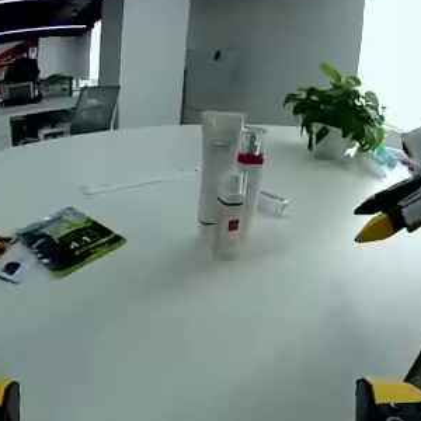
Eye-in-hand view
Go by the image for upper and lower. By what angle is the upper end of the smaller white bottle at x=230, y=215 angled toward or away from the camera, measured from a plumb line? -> 2 degrees away
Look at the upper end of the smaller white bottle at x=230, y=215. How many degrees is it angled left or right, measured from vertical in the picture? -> 3 degrees right
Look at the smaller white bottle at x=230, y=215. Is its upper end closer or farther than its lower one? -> Closer
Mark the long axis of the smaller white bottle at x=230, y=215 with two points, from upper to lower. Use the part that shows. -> x=232, y=171 and x=227, y=259
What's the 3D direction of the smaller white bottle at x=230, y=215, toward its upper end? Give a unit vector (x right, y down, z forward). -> x=0.02, y=-0.92, z=-0.39
